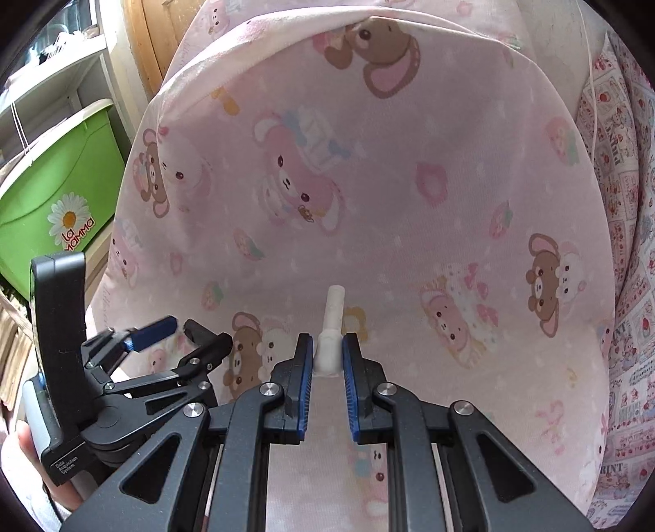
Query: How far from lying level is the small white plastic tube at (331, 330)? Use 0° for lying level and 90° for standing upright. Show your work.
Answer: Ends: lower (327, 376); upper (336, 285)
Axis, upper to lower (right, down, forward): x=-0.08, y=0.59, z=-0.81
Up: x=-0.15, y=-0.68, z=-0.72
Result: 11 deg
